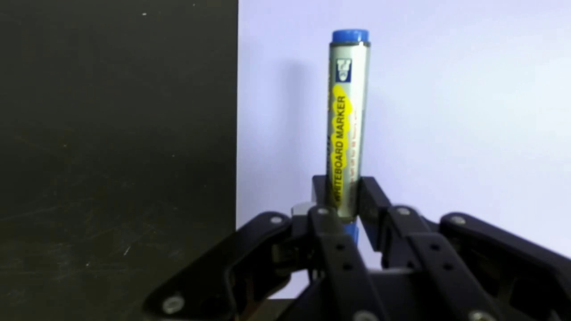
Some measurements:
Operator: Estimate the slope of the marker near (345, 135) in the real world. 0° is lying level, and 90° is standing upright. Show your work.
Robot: Ends: lower (342, 236); upper (349, 29)
Axis, upper to lower (right, down, forward): (0.03, 0.94, 0.33)
Up: (0.11, 0.33, -0.94)
Result: 0°
